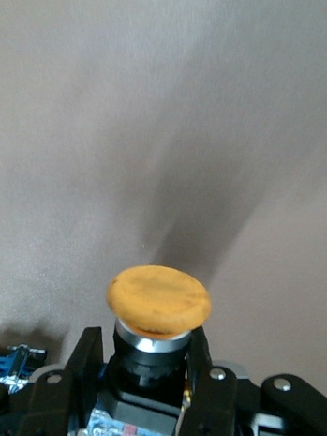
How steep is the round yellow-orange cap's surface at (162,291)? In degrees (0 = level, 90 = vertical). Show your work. Normal (right, down, forward): [0.15, -0.85, -0.50]
Up: [0.03, 0.30, -0.95]
Result: 77°
